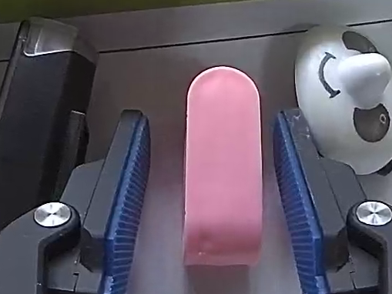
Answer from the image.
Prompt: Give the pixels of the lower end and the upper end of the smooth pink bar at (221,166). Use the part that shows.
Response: (219,265) and (223,67)

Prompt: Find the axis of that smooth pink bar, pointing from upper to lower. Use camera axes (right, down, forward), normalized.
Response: [-0.03, 0.98, -0.19]

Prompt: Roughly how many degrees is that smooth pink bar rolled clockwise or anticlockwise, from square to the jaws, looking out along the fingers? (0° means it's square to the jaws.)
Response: 2° clockwise.

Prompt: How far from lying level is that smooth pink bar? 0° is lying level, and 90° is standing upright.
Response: 9°.

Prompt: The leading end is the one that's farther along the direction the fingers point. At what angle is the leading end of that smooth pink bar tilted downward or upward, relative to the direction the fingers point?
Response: 46° upward.

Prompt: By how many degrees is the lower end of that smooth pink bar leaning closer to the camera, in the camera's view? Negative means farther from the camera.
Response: 9

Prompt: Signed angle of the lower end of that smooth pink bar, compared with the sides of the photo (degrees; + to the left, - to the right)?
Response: 1

